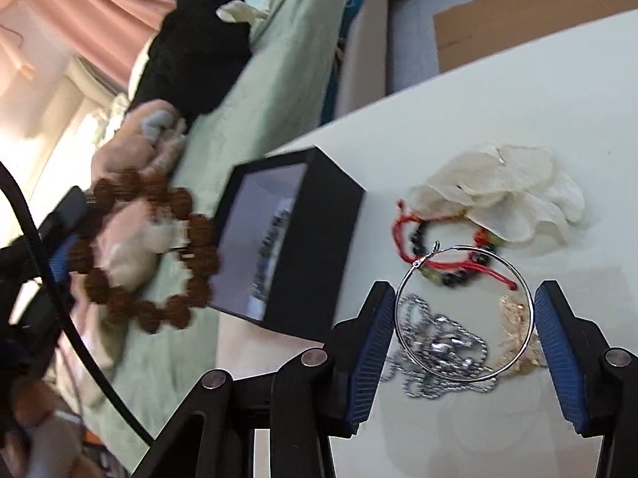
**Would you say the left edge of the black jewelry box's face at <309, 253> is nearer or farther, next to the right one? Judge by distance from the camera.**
Nearer

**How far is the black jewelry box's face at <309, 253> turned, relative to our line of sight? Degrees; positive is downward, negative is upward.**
2

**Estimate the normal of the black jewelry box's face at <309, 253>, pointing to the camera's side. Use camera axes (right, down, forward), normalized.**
x=0.69, y=0.00, z=-0.72

